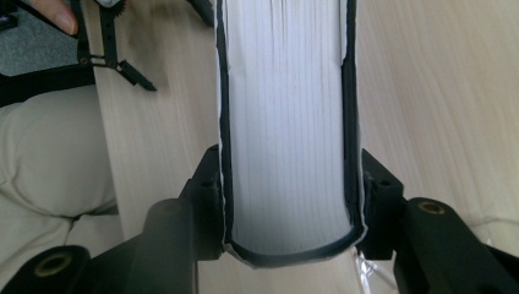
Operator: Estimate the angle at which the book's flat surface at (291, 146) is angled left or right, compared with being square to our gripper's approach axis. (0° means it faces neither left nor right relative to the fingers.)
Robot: 4° left
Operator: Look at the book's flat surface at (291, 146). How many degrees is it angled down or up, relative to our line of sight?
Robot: 2° down
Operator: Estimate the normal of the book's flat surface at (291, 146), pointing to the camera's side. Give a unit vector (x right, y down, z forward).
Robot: x=-0.05, y=0.04, z=-1.00
